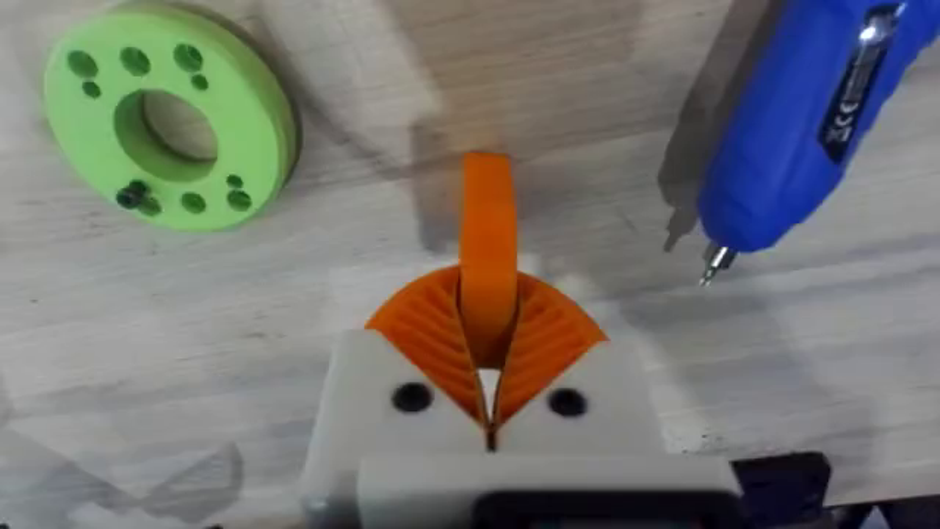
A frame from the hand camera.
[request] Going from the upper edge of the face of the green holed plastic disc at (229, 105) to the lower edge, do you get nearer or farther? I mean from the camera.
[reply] farther
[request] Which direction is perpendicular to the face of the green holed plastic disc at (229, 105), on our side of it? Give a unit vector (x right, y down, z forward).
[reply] x=0.00, y=0.58, z=-0.82
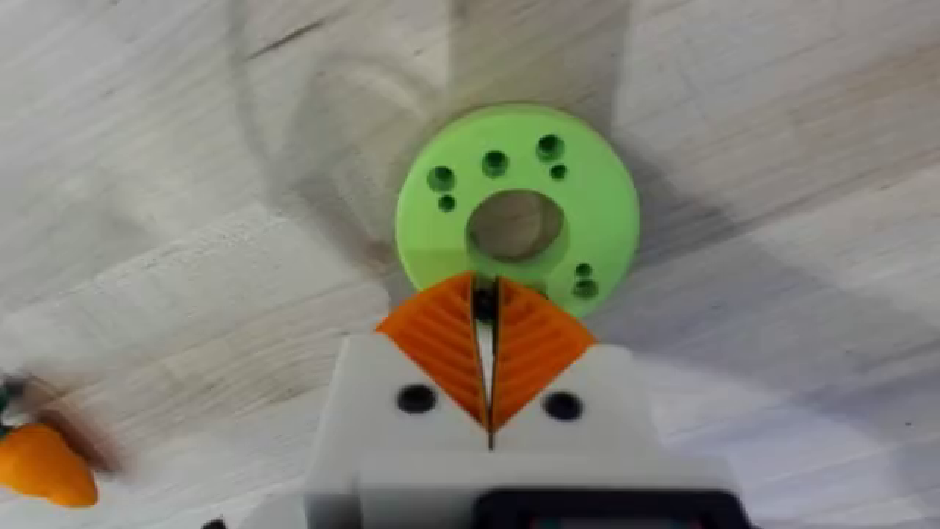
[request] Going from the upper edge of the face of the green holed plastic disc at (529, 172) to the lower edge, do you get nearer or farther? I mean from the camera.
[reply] farther
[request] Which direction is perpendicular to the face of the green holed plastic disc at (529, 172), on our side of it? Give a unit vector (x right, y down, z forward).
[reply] x=-0.03, y=0.47, z=-0.88
